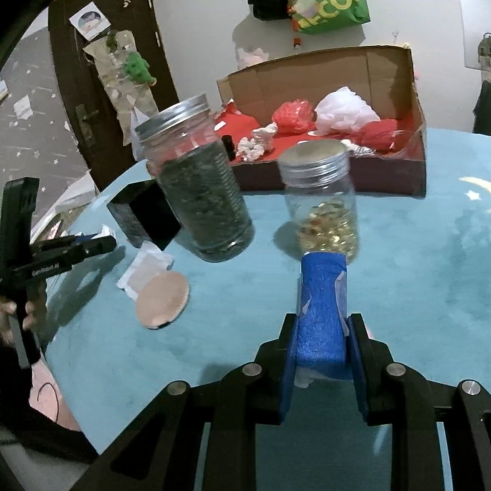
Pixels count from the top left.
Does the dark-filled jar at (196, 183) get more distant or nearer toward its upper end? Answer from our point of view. nearer
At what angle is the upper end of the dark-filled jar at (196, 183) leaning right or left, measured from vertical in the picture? left by 25 degrees
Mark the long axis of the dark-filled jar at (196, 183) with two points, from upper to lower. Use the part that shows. (165, 109) and (233, 256)
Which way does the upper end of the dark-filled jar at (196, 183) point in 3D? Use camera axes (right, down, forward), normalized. [-0.37, -0.73, -0.58]
